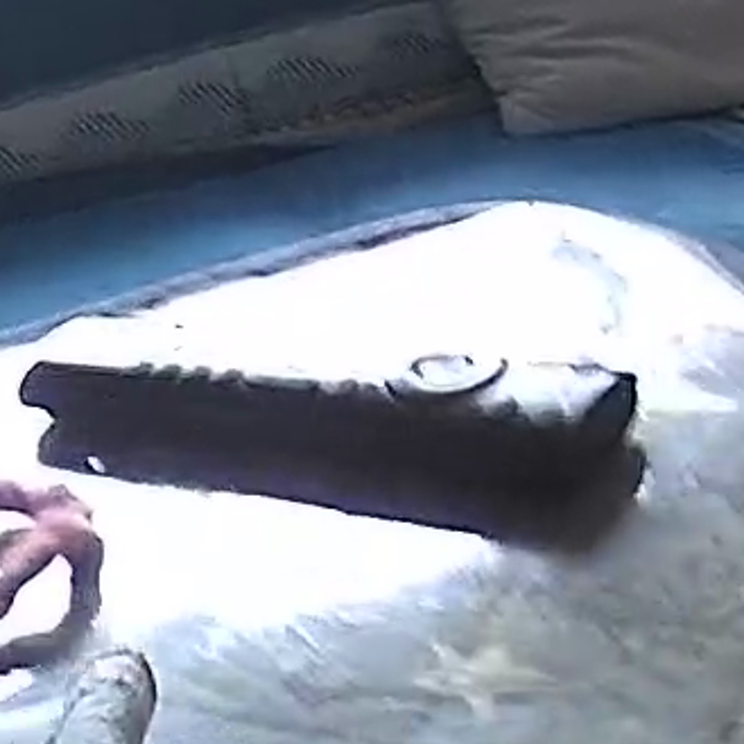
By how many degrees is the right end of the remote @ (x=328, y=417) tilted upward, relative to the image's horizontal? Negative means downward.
-4
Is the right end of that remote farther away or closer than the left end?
closer
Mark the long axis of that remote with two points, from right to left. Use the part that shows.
(x=633, y=444) and (x=20, y=398)
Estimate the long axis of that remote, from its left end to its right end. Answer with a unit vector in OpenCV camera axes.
(0.88, 0.05, -0.48)
